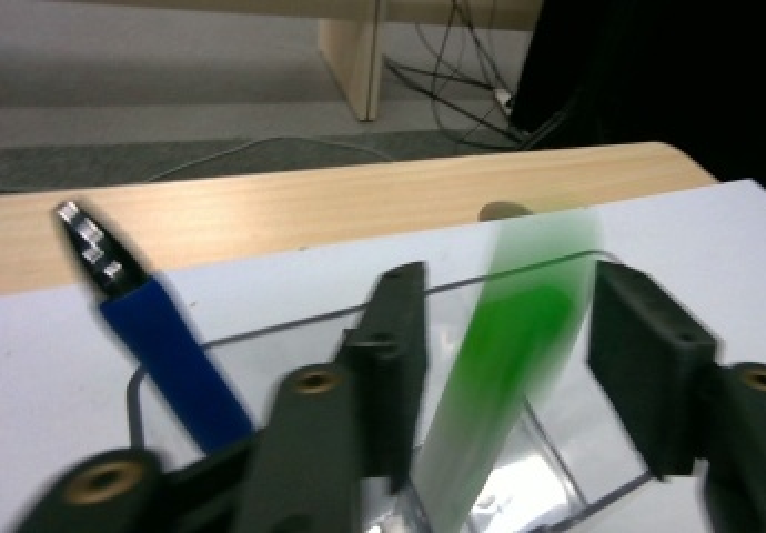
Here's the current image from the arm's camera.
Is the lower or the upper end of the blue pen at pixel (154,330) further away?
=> Lower.
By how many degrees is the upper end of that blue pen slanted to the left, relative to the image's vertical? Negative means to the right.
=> 34
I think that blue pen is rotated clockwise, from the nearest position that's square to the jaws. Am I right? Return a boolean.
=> False
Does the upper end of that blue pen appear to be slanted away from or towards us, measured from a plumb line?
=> Away.
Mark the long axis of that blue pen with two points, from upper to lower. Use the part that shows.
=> (66,202) and (233,445)
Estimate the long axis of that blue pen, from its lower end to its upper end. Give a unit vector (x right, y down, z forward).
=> x=-0.31, y=-0.85, z=-0.43
